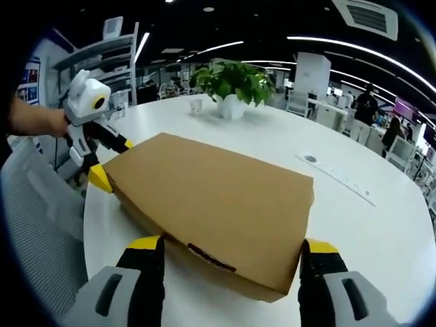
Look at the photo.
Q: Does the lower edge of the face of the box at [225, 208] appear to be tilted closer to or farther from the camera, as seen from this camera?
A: closer
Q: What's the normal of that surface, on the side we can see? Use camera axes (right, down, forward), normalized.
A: (-0.01, -0.85, -0.53)
